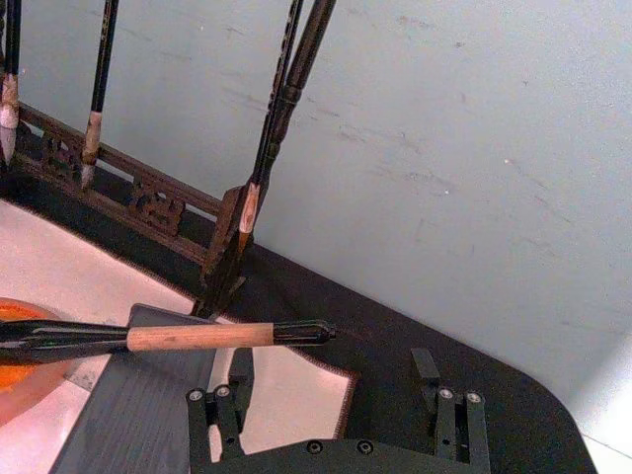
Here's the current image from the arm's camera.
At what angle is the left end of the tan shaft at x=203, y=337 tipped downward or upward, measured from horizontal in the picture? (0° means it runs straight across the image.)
Down by 2°

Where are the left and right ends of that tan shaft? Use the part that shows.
x=126, y=340 and x=273, y=334

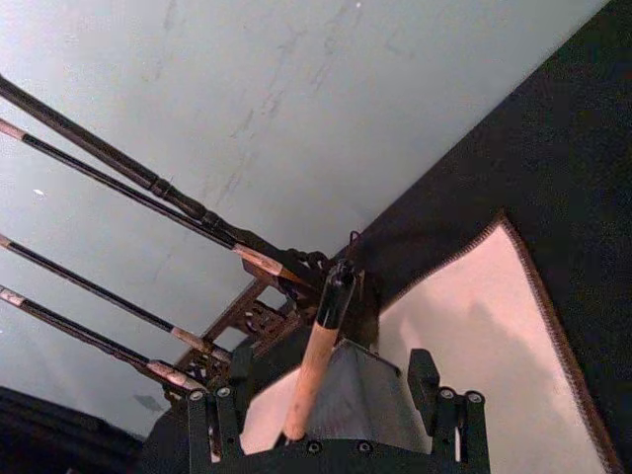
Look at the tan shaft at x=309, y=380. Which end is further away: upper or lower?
Lower

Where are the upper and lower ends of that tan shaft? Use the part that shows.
x=327, y=326 and x=290, y=440

